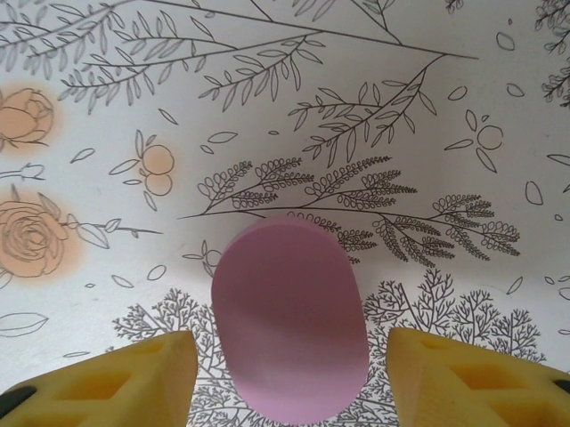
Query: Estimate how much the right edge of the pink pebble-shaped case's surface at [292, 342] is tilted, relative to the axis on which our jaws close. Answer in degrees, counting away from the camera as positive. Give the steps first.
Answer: Normal (right, down, forward): x=-0.03, y=0.18, z=-0.98
Line between the fingertips: x=1.00, y=-0.02, z=-0.01
Result: -2
